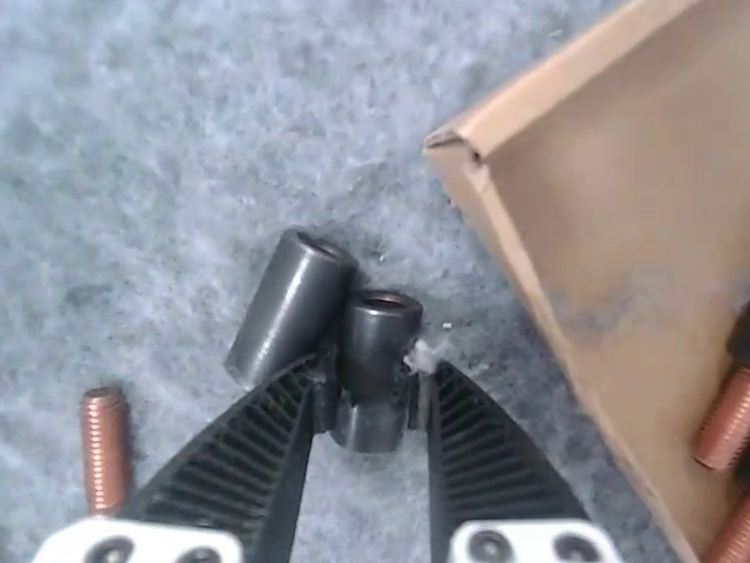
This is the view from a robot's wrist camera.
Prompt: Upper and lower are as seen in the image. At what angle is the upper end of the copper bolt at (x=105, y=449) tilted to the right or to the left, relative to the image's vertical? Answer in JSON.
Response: {"direction": "left", "degrees": 4}

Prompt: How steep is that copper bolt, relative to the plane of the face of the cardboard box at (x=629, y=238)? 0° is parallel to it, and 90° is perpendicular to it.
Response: 8 degrees.

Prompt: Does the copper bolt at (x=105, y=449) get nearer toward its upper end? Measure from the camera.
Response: Yes.

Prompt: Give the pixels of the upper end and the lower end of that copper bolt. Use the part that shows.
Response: (x=101, y=387) and (x=110, y=514)

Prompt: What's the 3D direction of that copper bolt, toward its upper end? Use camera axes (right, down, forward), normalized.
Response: [-0.01, -1.00, -0.09]

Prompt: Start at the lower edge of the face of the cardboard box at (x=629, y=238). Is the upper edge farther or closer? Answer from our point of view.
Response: Closer.

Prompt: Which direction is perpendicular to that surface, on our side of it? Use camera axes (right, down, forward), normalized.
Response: [0.03, 0.23, -0.97]

